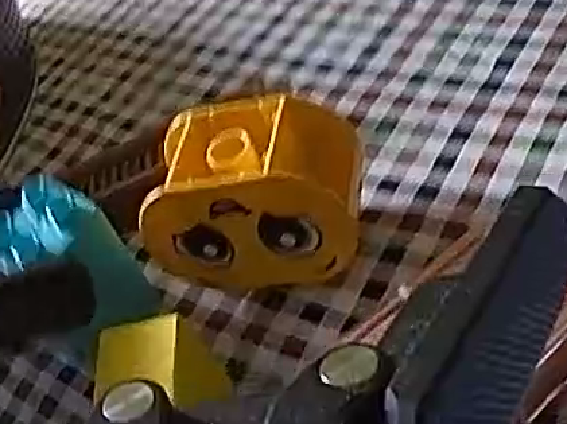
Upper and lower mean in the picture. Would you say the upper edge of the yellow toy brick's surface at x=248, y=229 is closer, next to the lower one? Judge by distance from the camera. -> Yep.
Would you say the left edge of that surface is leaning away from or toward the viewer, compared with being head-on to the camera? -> Away.
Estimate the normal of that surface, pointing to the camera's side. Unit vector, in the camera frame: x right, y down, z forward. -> x=-0.16, y=0.69, z=-0.71
